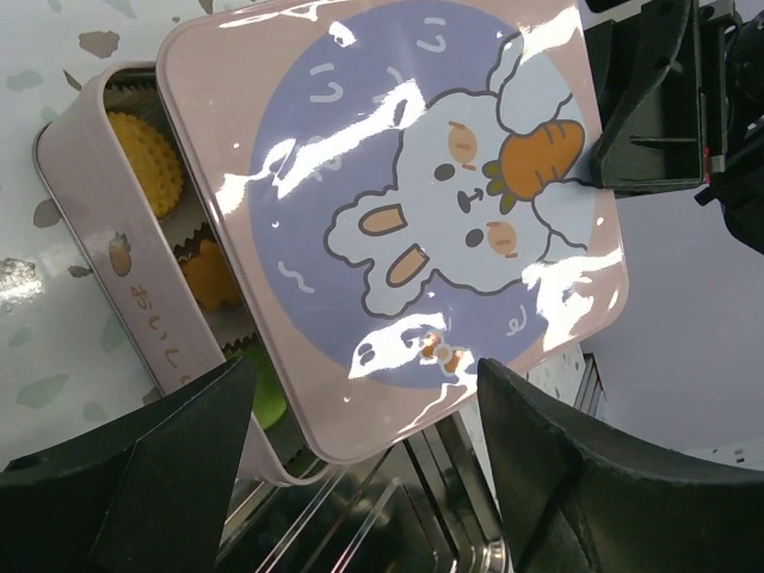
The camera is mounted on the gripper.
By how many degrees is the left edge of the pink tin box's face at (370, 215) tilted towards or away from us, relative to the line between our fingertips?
towards us by 21°

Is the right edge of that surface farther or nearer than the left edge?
farther

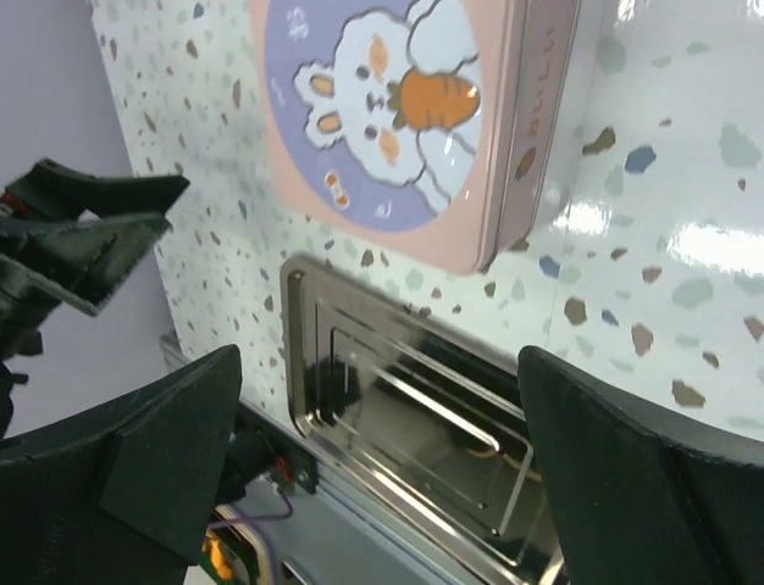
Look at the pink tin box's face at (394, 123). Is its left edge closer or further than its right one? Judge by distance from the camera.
further

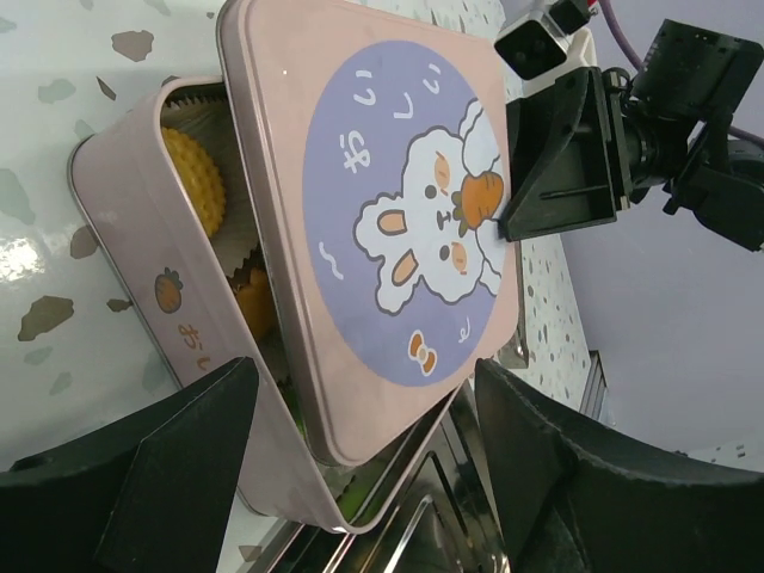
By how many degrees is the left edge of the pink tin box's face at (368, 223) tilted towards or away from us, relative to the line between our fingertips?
towards us by 49°

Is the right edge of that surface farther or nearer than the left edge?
farther

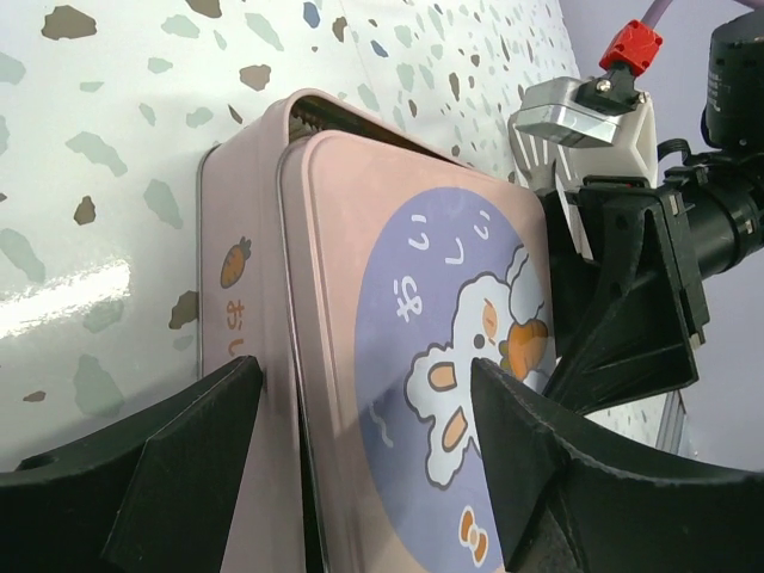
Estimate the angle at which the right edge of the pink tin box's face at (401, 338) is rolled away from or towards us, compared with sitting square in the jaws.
away from us by 48°

